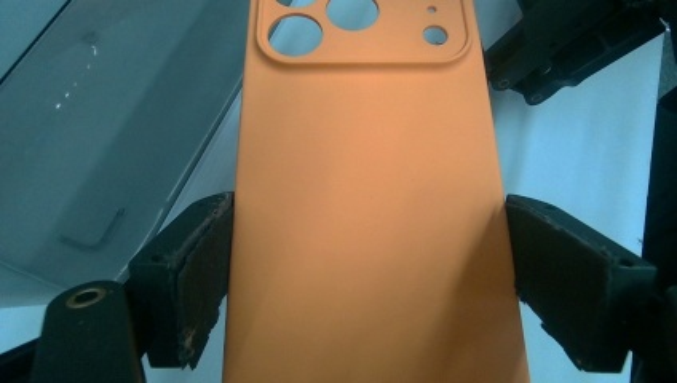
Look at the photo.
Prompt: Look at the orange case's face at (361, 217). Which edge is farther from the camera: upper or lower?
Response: the upper edge

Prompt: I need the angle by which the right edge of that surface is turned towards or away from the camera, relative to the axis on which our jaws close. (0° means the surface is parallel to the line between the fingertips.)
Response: 1° away from the camera

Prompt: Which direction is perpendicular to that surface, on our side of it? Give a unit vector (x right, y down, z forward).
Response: (0.01, -0.22, -0.98)

